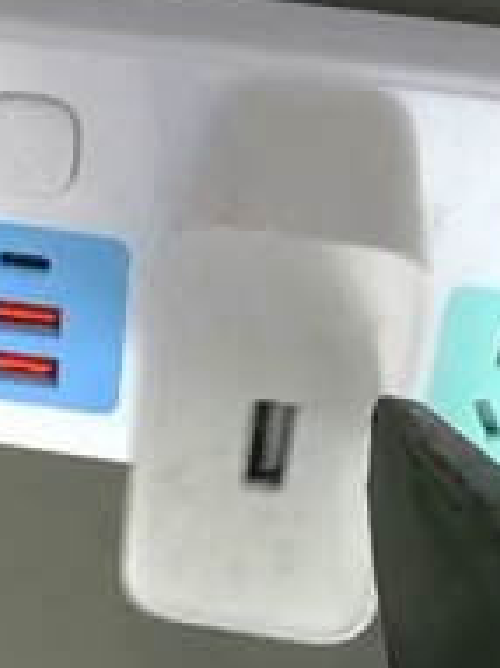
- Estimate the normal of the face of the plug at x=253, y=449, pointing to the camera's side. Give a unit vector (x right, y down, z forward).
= (-0.06, 0.52, -0.85)
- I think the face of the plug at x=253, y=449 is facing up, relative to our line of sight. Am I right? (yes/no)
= no
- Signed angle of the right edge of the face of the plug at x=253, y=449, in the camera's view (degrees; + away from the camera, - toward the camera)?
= -4
